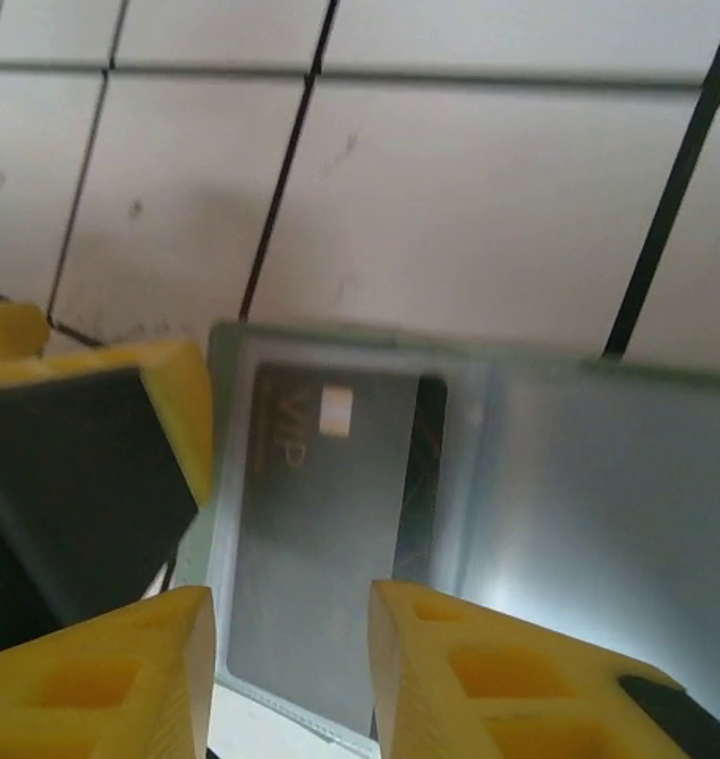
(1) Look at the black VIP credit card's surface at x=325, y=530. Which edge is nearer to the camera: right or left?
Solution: right
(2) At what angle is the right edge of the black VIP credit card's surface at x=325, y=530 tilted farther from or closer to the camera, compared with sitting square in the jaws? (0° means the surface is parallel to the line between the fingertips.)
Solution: closer by 37°
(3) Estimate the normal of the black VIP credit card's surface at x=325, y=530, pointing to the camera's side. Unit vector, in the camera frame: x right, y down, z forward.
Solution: x=-0.51, y=-0.10, z=-0.86
